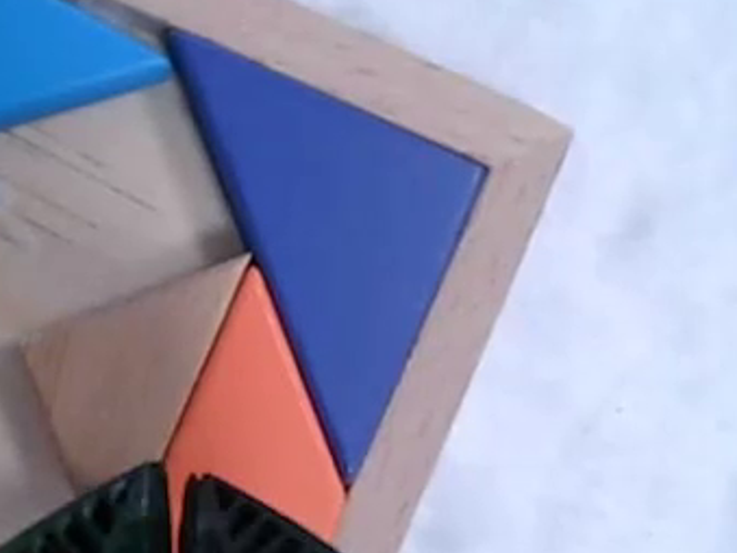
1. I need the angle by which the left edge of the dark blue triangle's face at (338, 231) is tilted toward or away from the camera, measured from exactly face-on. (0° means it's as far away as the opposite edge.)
13° toward
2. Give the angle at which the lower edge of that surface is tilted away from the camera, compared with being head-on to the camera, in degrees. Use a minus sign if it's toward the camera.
-6
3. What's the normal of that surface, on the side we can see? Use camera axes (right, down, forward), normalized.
[0.26, -0.06, -0.96]
